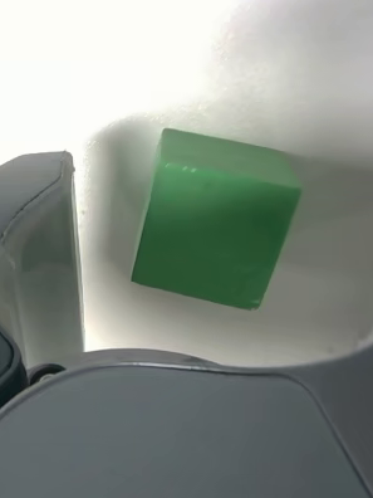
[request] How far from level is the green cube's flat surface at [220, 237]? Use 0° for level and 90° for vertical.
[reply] 5 degrees
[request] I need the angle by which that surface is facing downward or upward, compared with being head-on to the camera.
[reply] down by 25 degrees
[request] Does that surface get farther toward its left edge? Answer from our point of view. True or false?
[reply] false
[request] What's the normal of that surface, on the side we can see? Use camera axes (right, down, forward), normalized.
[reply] x=0.07, y=0.44, z=-0.90
